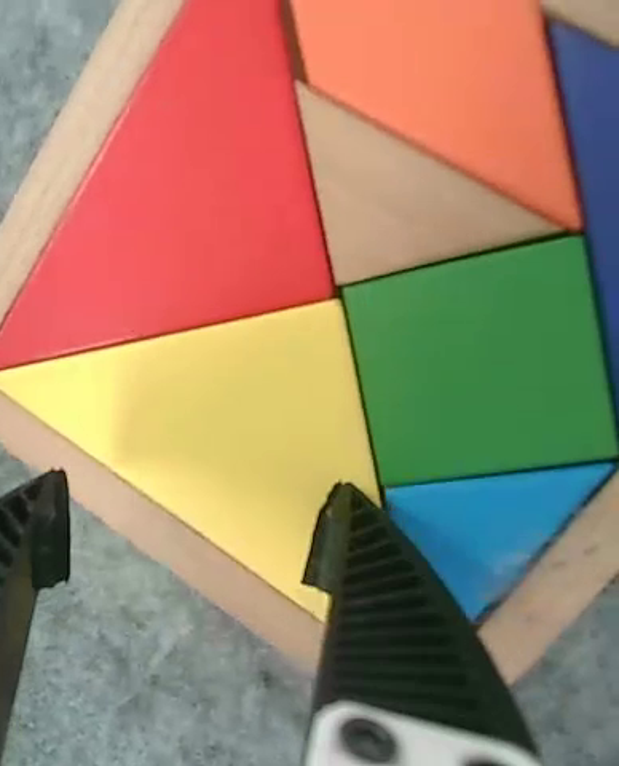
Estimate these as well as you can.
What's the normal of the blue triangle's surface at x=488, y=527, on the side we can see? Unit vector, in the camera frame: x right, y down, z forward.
[-0.09, 0.15, -0.99]
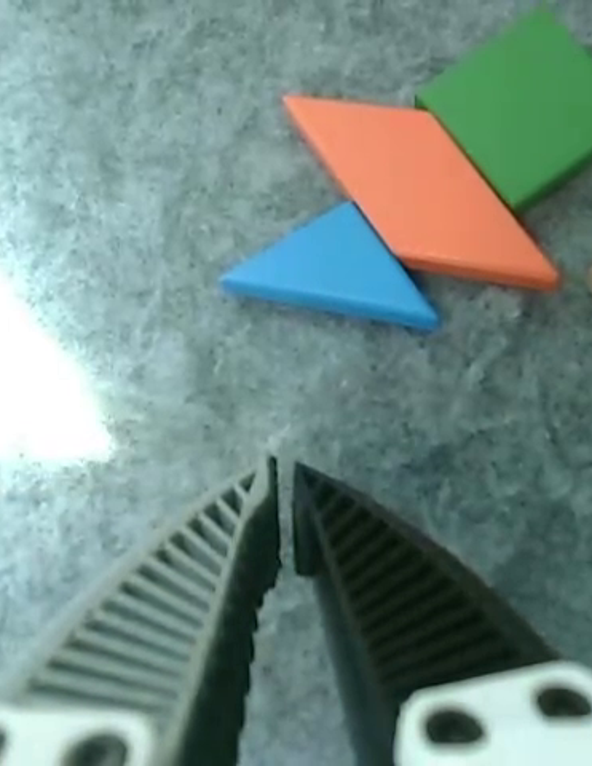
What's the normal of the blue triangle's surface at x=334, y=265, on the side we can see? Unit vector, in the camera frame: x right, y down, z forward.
[-0.06, -0.24, -0.97]
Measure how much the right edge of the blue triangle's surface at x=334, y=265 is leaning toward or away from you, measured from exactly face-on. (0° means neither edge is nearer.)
toward me by 1 degree
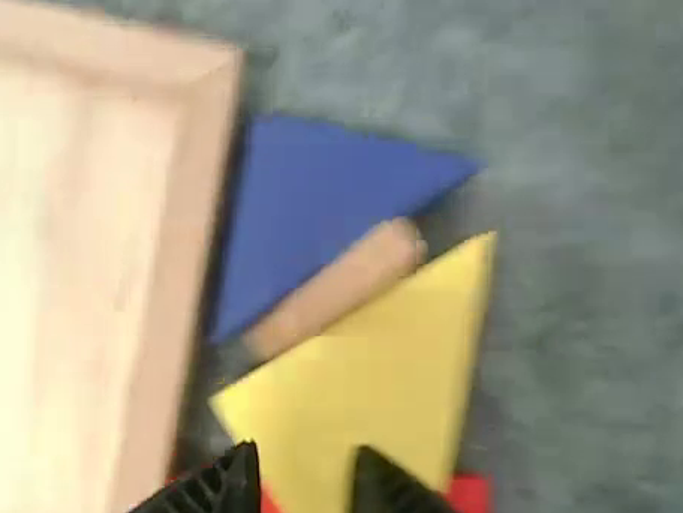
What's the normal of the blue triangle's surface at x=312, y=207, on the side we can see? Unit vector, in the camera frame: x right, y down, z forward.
[0.03, -0.09, -1.00]
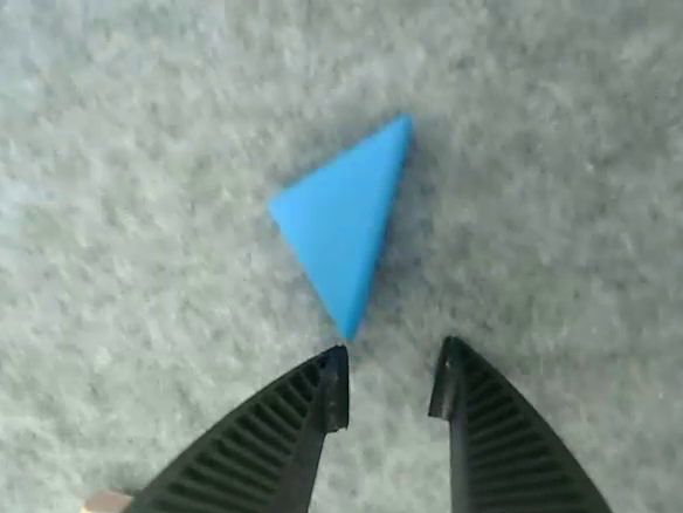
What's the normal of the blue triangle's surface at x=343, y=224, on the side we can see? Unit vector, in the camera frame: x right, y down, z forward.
[-0.26, 0.13, -0.96]
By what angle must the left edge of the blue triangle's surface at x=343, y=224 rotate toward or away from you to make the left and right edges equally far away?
turn it toward me by 15 degrees
